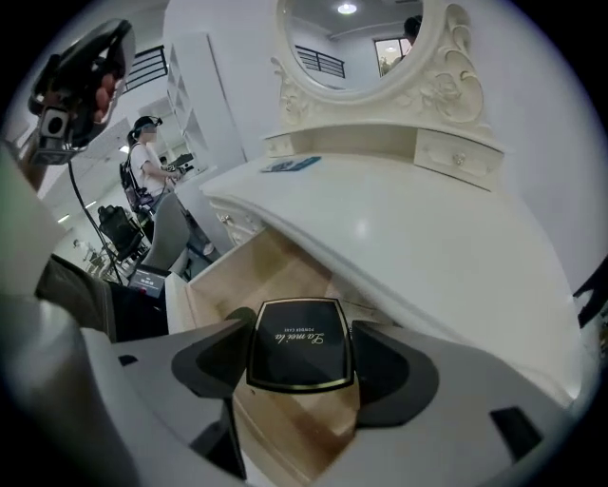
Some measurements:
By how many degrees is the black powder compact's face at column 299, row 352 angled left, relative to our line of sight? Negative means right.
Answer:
6
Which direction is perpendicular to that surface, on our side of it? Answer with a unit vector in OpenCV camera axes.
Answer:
(-0.09, -0.70, -0.71)
